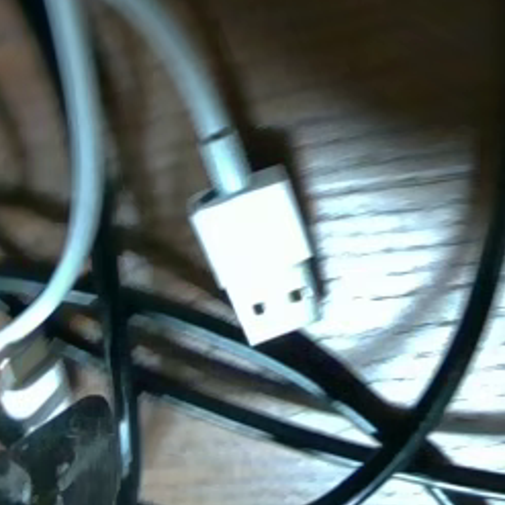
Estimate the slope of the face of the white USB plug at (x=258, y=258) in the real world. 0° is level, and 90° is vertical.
8°
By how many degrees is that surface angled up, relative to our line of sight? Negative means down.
-27
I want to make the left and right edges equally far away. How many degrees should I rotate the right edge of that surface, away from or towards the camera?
turn it 6° away from the camera
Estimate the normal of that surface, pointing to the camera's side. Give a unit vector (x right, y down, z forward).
[-0.11, 0.44, -0.89]
